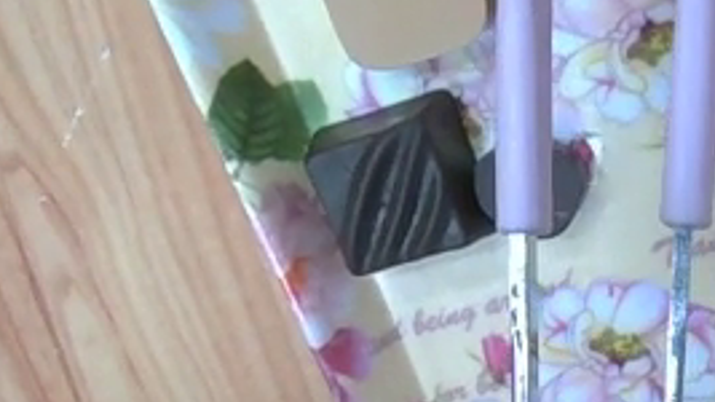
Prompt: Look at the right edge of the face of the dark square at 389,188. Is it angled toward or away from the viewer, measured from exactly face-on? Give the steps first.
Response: Normal (right, down, forward): [-0.35, 0.22, -0.91]
Result: Toward the viewer

